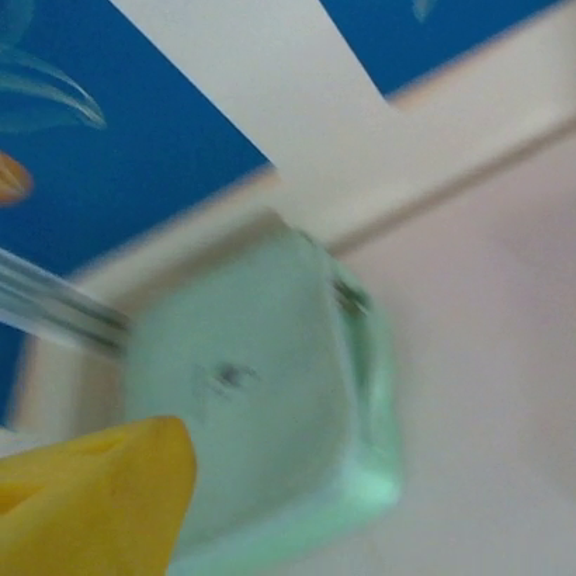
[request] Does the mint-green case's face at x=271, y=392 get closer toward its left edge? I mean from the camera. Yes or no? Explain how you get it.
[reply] Normal (right, down, forward): (-0.58, -0.45, -0.68)
Result: no
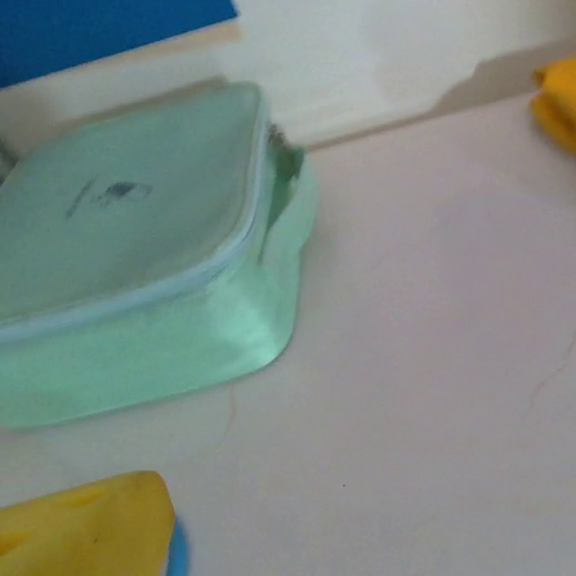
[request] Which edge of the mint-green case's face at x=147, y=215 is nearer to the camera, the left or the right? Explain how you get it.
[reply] Normal (right, down, forward): (-0.37, -0.69, -0.62)
Result: the right edge
